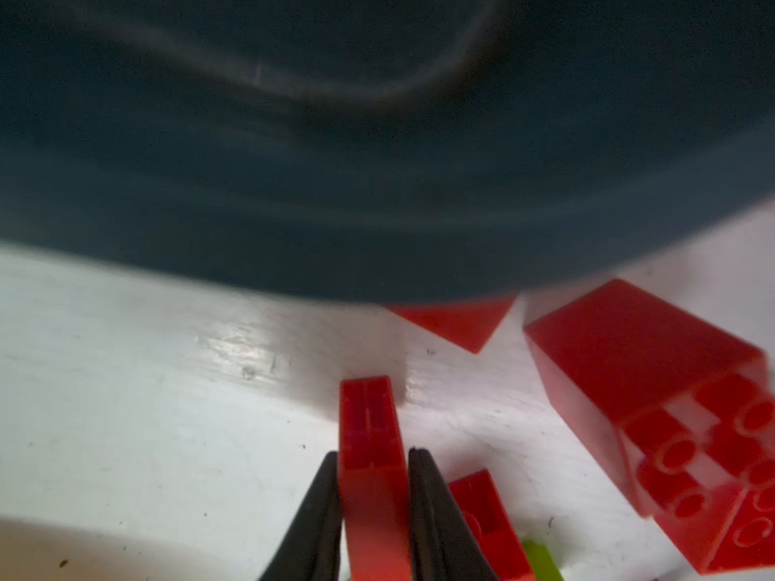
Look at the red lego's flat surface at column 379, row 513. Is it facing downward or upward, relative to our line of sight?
down
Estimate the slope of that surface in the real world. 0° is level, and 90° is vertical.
9°
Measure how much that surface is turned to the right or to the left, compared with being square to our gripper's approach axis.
right by 4°
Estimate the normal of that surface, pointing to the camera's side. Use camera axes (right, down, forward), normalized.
[0.08, 0.23, -0.97]
